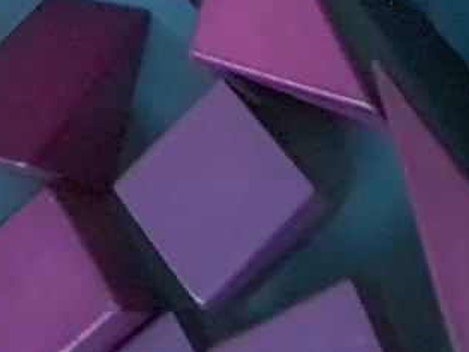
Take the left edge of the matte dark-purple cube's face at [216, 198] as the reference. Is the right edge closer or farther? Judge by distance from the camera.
Closer
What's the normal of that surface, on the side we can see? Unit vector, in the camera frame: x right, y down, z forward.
x=-0.28, y=-0.11, z=-0.95
